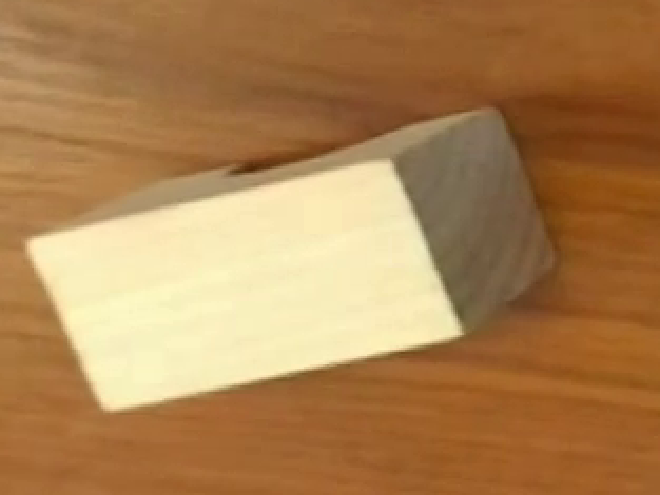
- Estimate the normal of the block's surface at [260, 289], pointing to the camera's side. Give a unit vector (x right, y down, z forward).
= x=-0.56, y=0.34, z=-0.76
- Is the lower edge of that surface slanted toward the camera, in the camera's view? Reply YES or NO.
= NO
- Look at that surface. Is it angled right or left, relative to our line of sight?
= left
